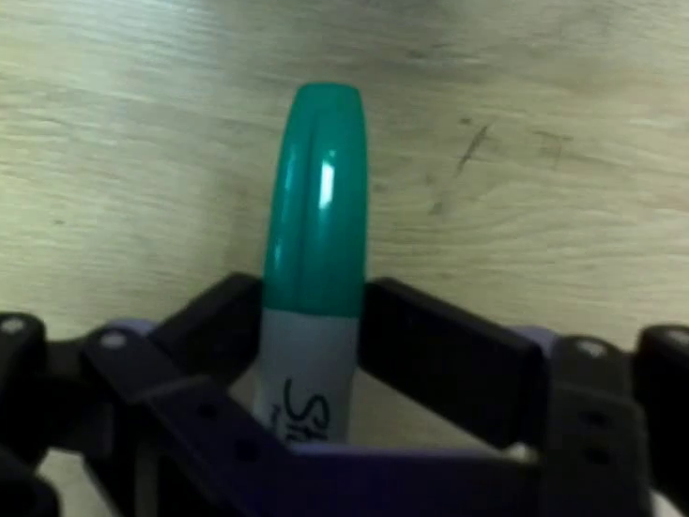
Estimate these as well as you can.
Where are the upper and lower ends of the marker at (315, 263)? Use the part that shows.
(327, 84) and (302, 444)
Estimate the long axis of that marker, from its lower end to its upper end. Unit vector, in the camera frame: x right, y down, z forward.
(0.07, -1.00, 0.04)
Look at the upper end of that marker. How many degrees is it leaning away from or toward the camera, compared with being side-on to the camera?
away from the camera by 2 degrees
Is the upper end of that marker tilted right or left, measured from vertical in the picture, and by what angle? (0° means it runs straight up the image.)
right by 4 degrees
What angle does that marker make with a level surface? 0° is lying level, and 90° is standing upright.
13 degrees
